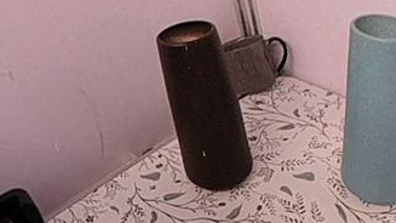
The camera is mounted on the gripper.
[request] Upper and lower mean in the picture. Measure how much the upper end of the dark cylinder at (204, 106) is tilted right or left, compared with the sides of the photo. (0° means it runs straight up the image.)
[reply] Left by 12 deg
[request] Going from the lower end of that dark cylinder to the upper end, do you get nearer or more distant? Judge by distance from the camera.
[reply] Nearer
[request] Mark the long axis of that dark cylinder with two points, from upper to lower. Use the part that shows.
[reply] (184, 22) and (219, 190)
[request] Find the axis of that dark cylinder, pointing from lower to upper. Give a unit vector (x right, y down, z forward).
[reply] [-0.17, -0.86, -0.47]
